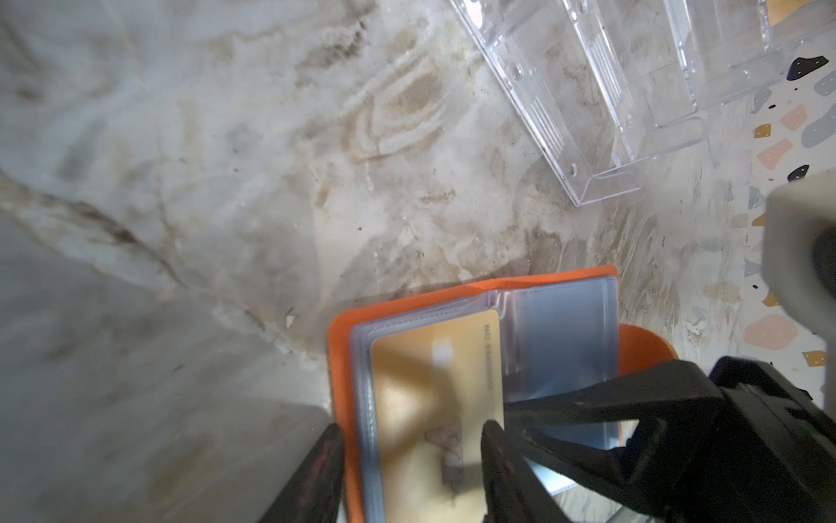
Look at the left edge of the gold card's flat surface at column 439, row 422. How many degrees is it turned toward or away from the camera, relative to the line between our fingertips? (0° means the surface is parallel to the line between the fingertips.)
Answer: 23° toward
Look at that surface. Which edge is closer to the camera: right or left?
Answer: Left
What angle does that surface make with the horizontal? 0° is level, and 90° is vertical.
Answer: 10°
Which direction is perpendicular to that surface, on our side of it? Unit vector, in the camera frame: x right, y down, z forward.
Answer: [0.42, 0.02, -0.91]
